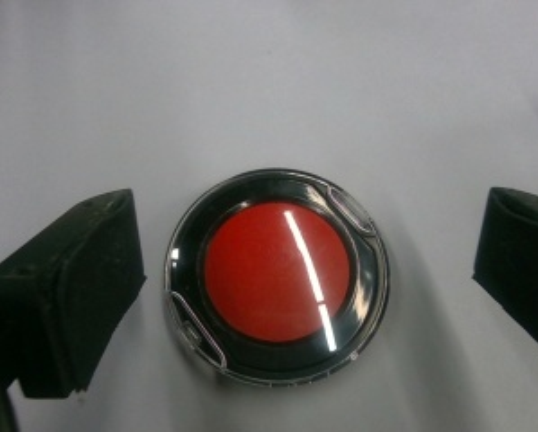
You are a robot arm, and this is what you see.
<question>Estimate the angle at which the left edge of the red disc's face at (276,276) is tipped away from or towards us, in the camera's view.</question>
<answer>3 degrees towards</answer>
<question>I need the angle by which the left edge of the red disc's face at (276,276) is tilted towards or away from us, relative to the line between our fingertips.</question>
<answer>3 degrees towards</answer>
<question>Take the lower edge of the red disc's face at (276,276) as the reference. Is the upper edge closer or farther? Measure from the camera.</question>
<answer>farther</answer>
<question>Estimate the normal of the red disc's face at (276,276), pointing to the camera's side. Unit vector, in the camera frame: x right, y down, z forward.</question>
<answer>(0.04, -0.40, -0.92)</answer>
